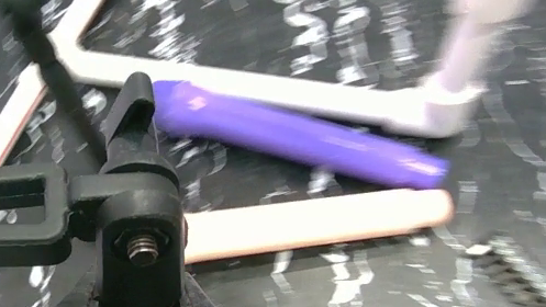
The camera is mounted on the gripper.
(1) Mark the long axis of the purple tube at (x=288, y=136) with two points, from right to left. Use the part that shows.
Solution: (x=443, y=180) and (x=150, y=97)
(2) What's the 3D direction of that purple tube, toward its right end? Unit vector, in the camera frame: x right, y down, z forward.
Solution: [0.94, 0.30, -0.18]
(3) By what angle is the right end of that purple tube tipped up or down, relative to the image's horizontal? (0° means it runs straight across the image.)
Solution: down by 16°
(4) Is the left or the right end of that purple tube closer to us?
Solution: the right end
